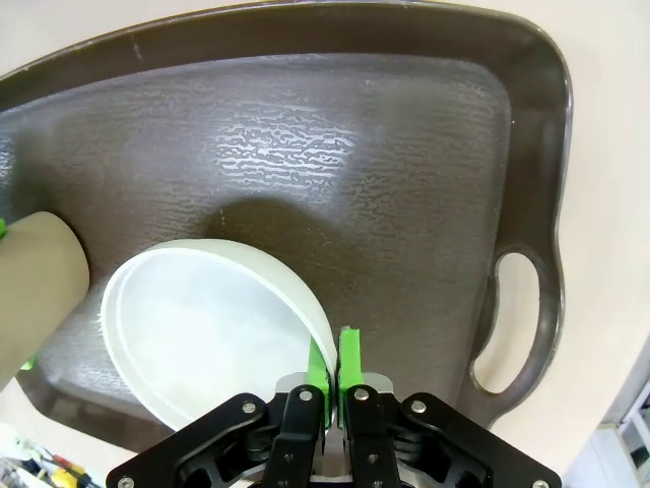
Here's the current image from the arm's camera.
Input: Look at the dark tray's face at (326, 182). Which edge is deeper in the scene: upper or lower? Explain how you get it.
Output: Normal (right, down, forward): (-0.11, 0.40, -0.91)
Result: Lower.
